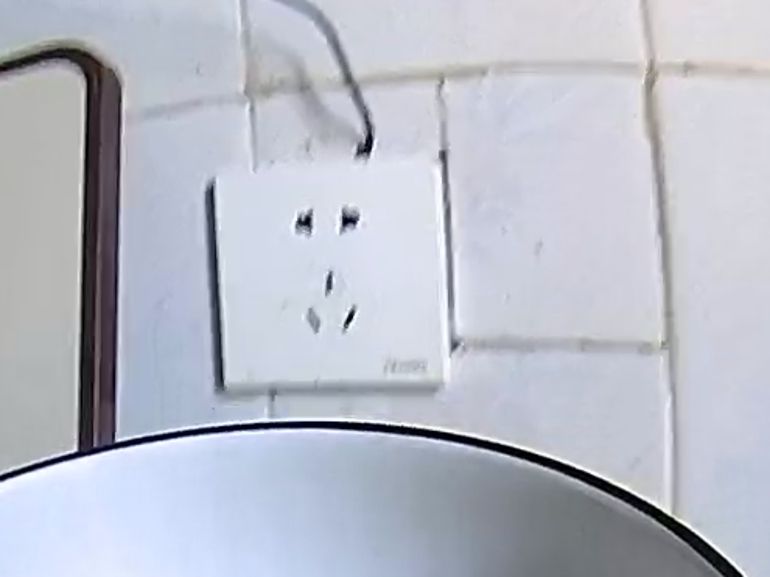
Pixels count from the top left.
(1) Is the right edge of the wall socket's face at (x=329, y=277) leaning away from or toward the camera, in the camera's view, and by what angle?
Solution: 19 degrees toward the camera
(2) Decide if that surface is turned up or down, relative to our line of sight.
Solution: up
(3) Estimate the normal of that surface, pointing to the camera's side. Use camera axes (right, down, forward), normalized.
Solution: [-0.27, -0.14, -0.95]
